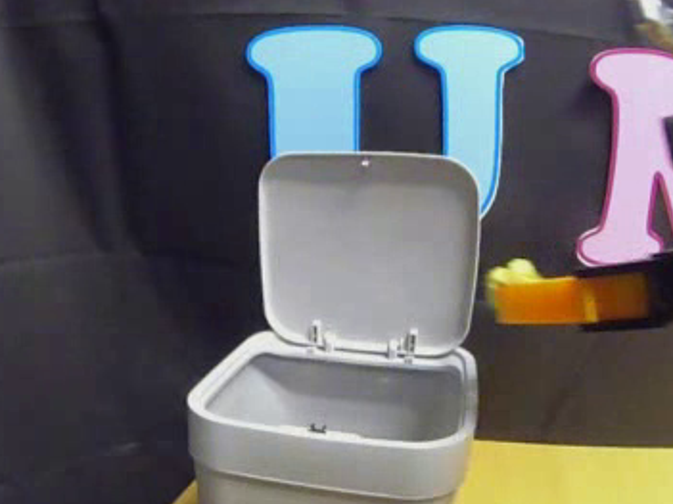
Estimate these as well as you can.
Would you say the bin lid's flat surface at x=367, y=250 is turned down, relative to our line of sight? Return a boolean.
true
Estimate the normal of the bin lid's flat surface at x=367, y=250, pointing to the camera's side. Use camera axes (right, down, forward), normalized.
(-0.17, 0.32, -0.93)
